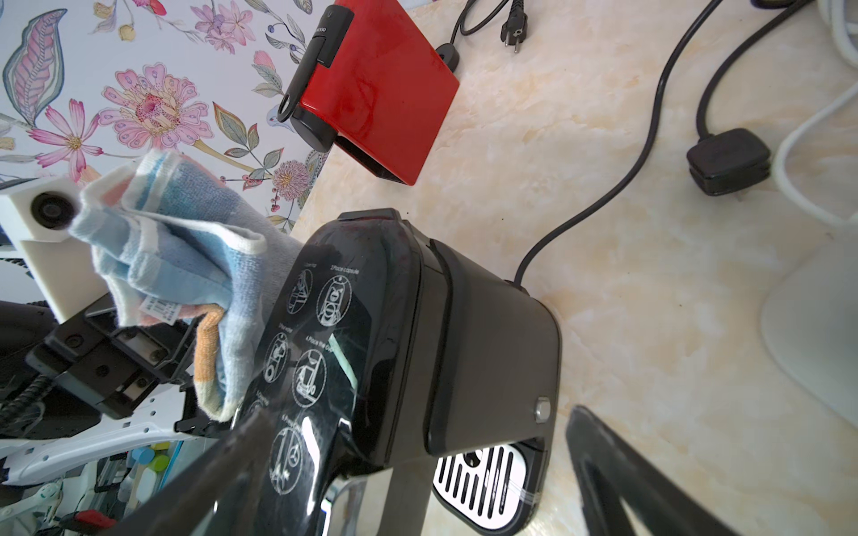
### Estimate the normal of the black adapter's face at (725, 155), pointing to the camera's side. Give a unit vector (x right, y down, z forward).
x=-0.64, y=-0.50, z=-0.59

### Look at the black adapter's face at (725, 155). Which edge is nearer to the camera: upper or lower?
the lower edge

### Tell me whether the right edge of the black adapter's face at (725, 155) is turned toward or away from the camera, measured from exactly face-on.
toward the camera

